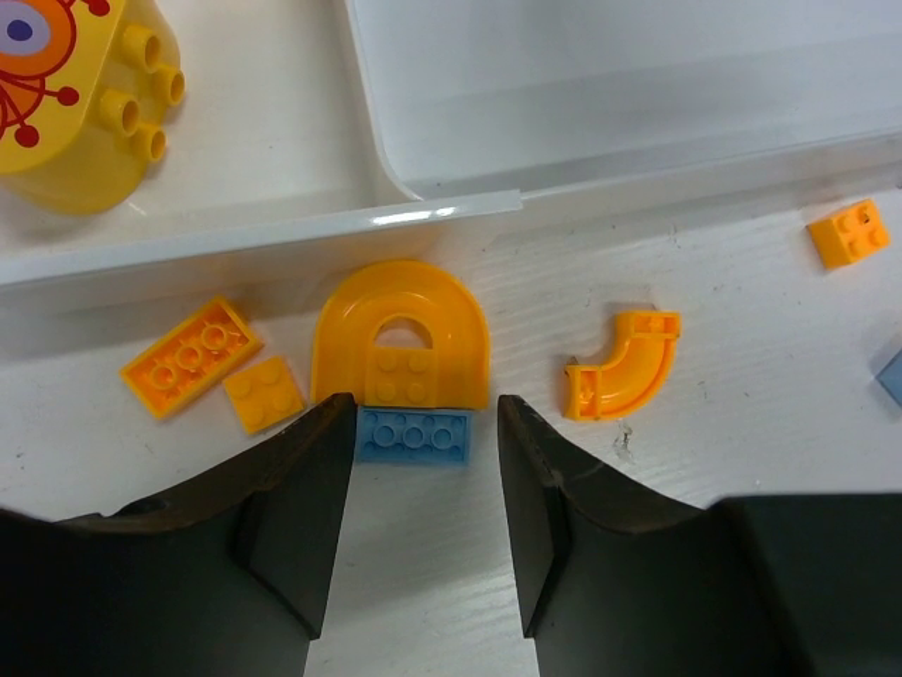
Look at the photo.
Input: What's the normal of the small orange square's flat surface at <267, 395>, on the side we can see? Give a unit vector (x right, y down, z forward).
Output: [0.13, -0.02, -0.99]
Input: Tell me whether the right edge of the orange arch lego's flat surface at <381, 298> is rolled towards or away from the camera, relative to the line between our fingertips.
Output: Away.
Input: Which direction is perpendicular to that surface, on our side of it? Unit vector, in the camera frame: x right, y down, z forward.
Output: [0.15, -0.03, -0.99]
